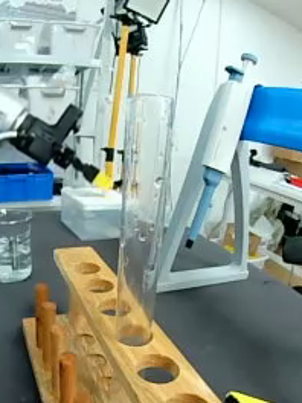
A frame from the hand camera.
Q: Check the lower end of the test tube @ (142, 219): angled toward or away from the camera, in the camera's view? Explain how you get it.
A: Ends: lower (131, 345); upper (150, 94)
Axis, upper to lower (right, down, forward): (-0.08, 0.98, 0.20)
Result: away from the camera
